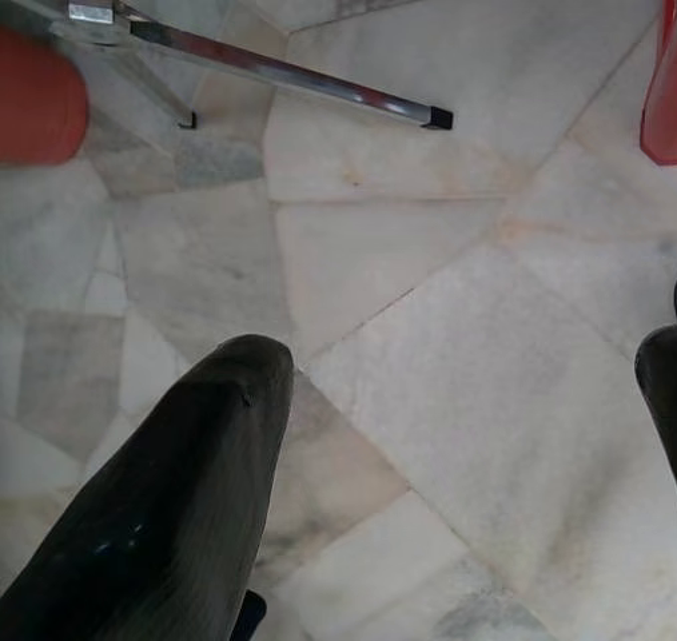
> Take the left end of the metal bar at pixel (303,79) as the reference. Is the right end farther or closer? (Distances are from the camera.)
farther
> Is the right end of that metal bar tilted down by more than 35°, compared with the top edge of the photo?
nope
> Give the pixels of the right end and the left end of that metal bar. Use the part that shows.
(453,122) and (124,28)
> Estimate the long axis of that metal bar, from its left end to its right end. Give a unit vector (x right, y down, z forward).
[0.89, 0.01, 0.45]
